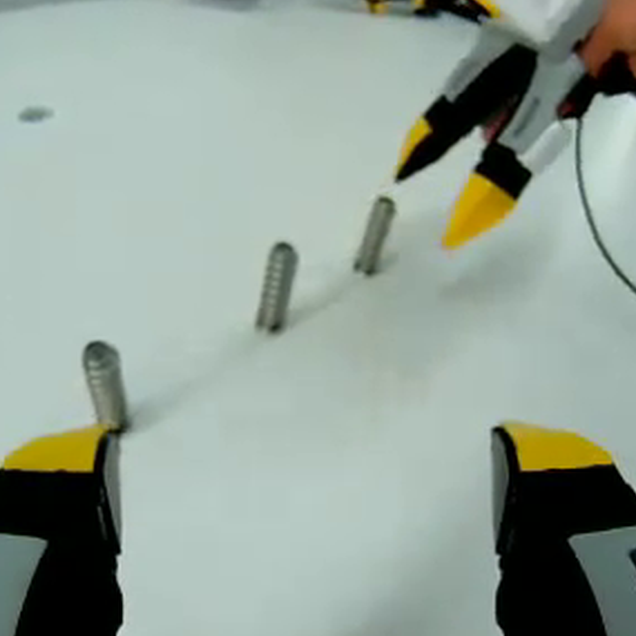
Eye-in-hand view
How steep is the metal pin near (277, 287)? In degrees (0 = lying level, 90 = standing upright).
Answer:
88 degrees.
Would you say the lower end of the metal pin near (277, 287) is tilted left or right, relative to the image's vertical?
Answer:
Left.
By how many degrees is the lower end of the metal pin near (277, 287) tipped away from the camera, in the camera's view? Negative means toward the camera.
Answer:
42
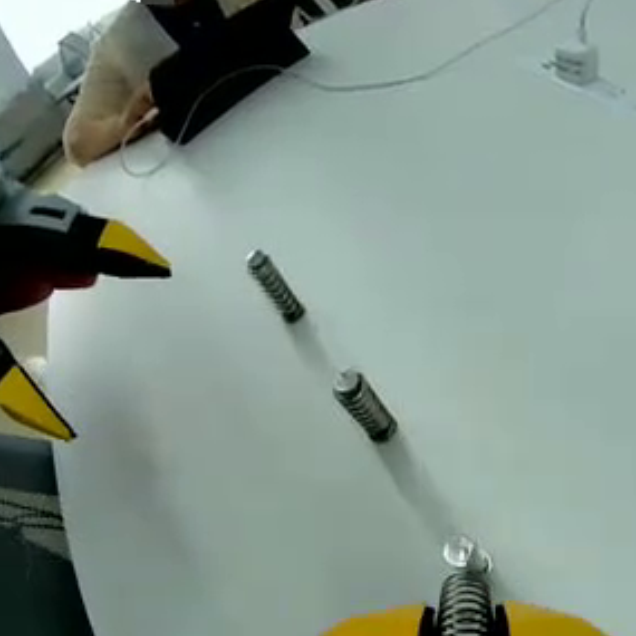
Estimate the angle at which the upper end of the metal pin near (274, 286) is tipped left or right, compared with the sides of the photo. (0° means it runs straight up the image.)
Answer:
Left by 36 degrees.
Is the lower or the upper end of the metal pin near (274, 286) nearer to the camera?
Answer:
The upper end.
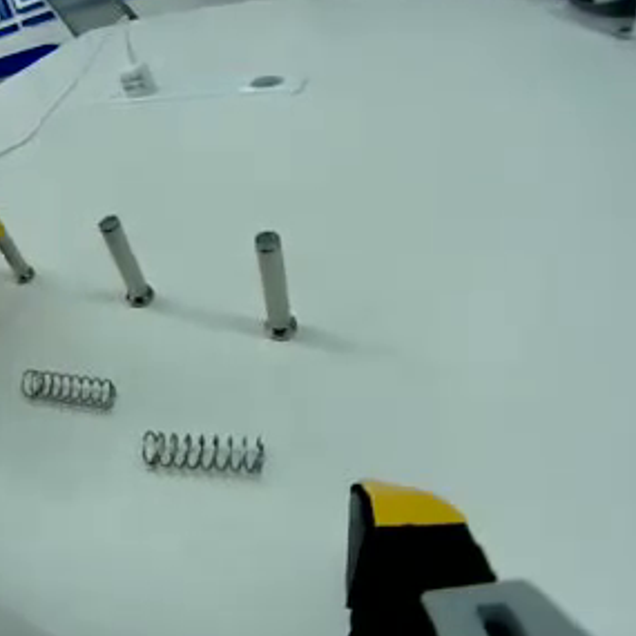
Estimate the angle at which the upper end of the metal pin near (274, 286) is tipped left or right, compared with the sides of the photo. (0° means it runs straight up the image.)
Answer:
Left by 10 degrees.
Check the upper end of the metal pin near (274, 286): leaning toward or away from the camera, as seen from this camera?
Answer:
Toward the camera.
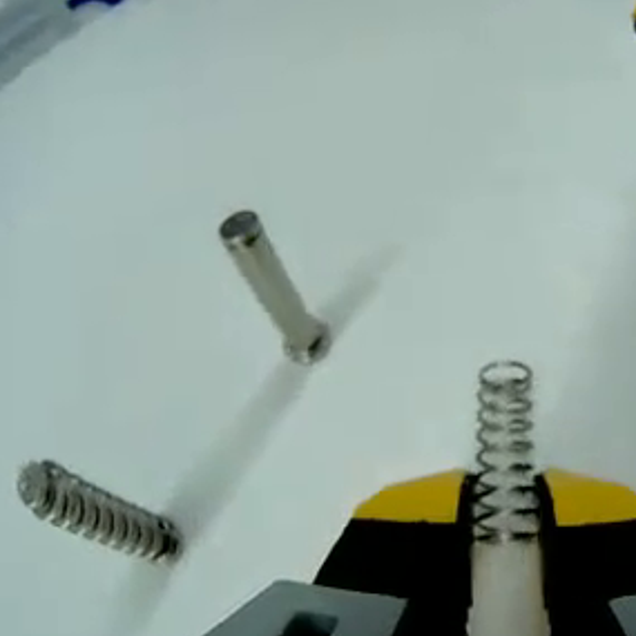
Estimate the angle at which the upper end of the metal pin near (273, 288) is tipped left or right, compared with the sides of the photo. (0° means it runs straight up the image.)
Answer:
Left by 32 degrees.
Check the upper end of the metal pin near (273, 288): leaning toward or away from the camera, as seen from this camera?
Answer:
Toward the camera.
